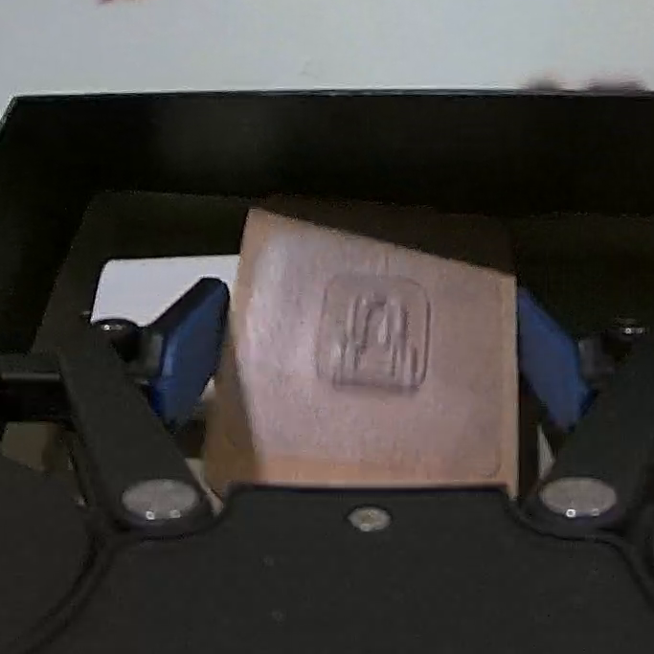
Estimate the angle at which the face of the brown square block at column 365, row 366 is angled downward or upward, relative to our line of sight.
13° upward.

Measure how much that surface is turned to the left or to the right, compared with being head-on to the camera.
3° to the left.

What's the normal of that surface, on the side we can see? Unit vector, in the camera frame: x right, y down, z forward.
[-0.10, -0.28, -0.95]

